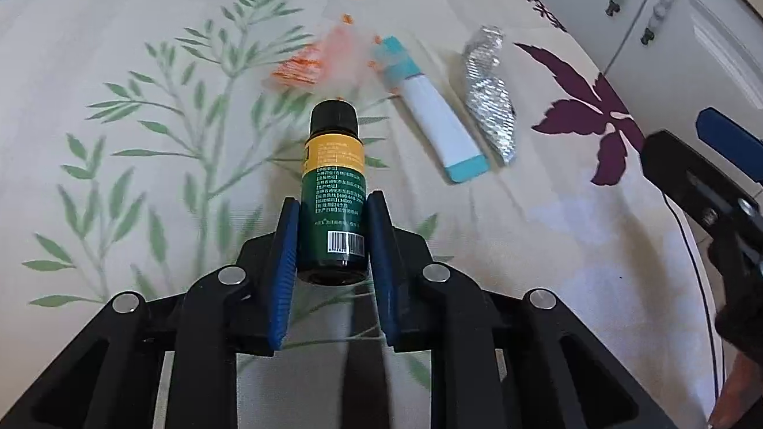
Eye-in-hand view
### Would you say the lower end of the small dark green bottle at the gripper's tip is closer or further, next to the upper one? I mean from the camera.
closer

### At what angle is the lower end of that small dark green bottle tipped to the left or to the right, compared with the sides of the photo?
3° left

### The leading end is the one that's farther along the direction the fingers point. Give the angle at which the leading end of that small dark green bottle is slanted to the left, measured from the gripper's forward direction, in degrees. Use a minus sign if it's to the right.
-3

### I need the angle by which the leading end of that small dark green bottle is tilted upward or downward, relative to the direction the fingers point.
32° up

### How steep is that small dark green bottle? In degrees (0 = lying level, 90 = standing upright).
2°

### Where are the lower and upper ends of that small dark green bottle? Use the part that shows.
x=329, y=285 and x=339, y=100

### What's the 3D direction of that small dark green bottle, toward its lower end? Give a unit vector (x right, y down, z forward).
(0.03, 0.88, -0.46)

